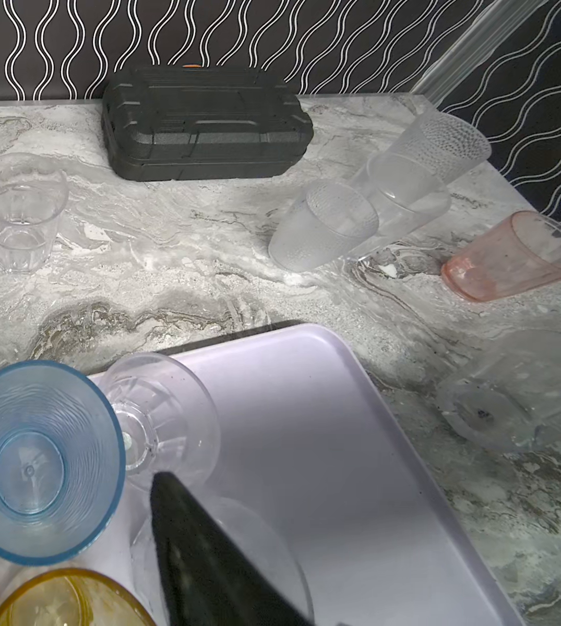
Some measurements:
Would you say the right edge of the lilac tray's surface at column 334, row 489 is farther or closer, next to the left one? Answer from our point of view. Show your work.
Normal (right, down, forward): [0.54, -0.45, -0.71]
Result: farther
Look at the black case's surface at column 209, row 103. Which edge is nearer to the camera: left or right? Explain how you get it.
Normal (right, down, forward): [0.55, -0.44, -0.71]
Result: the left edge
